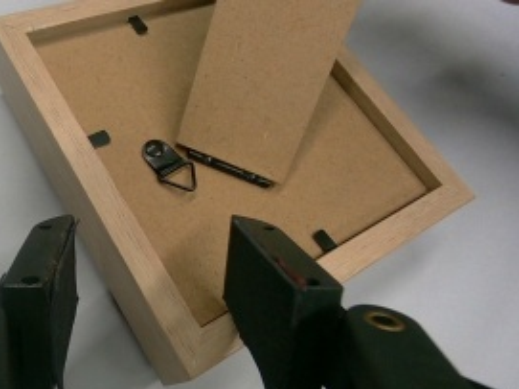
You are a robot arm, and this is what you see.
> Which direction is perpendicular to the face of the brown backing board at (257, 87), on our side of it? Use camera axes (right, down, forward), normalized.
x=0.22, y=0.11, z=-0.97
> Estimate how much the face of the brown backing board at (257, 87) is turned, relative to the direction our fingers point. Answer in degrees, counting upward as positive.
6
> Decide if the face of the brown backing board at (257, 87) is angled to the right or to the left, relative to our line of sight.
Right
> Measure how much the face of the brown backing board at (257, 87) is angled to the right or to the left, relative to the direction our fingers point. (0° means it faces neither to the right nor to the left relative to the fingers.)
Left by 6°
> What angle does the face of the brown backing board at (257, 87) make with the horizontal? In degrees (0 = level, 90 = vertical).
40°
